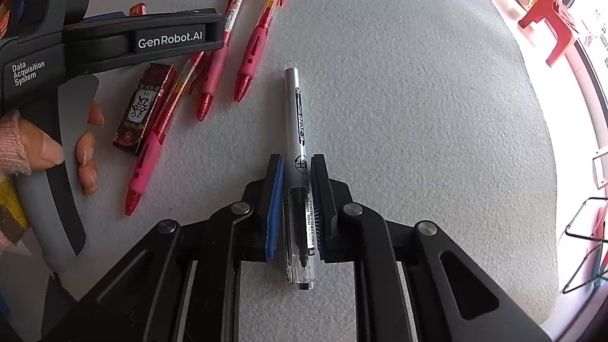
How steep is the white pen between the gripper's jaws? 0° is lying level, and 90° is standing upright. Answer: 8°
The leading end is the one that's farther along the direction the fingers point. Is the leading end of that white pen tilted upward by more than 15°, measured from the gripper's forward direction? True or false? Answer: true
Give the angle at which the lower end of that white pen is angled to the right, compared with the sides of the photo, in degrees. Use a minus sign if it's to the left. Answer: 3
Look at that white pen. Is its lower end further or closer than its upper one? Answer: closer
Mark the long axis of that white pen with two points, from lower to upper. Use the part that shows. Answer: 302,290 and 292,61
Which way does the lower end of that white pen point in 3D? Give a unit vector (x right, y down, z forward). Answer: (0.06, 0.94, -0.32)
